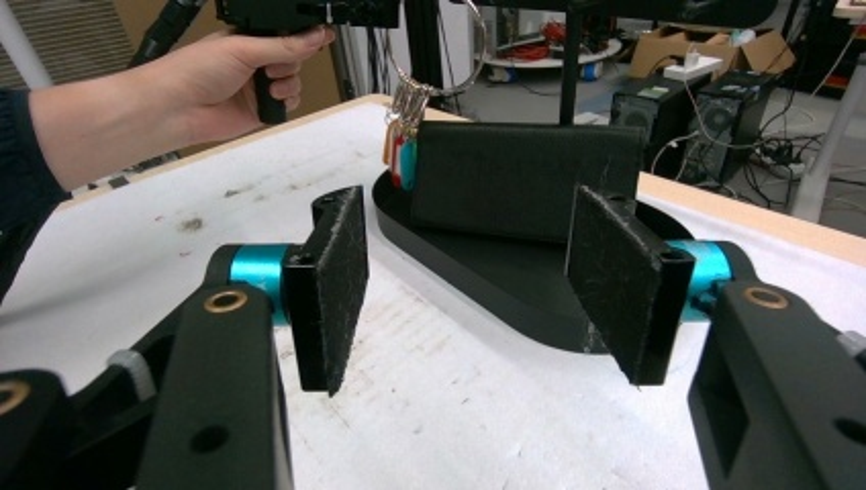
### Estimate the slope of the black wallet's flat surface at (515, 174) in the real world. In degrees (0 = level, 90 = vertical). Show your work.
Normal (right, down, forward): [-0.38, 0.09, -0.92]
Up: [-0.10, -0.81, -0.58]
Result: 60 degrees

